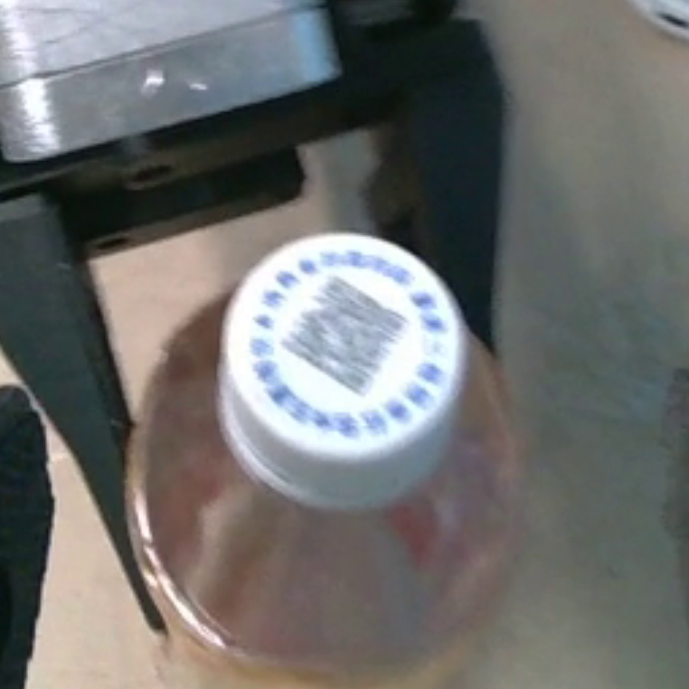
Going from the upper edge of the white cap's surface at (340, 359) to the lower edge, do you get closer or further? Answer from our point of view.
closer

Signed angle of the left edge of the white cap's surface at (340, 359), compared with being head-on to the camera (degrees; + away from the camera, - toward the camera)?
-4

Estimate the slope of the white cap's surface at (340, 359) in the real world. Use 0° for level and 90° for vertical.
2°

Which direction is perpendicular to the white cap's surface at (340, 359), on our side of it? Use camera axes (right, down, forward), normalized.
[0.07, -0.27, -0.96]

